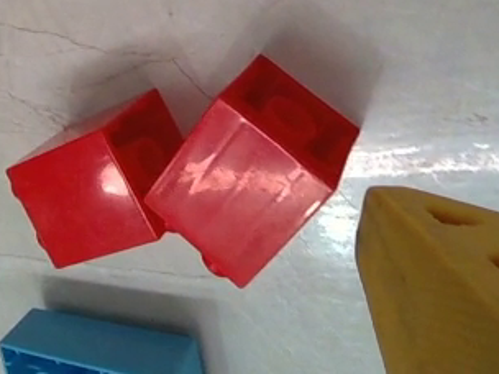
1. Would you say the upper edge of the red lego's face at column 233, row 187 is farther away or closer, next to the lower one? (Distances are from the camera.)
Closer
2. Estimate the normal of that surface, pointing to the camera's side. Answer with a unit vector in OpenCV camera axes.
[-0.32, 0.46, -0.83]
